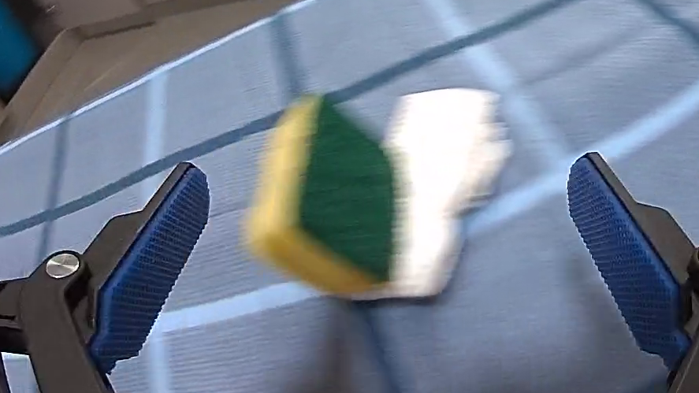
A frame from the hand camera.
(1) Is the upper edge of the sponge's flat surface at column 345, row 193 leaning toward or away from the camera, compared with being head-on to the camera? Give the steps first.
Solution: Normal (right, down, forward): [0.69, -0.38, -0.61]
Result: away
